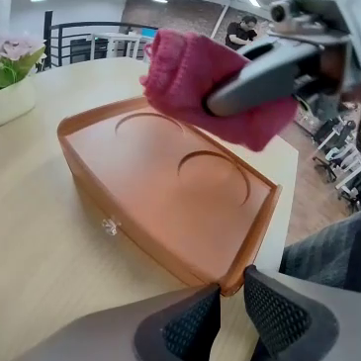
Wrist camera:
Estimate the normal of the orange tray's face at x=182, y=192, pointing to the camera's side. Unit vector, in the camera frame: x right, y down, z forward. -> [0.16, -0.63, -0.76]
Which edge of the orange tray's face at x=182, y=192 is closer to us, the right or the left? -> Left.
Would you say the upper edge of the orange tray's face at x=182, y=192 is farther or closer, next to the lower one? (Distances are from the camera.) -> Farther.
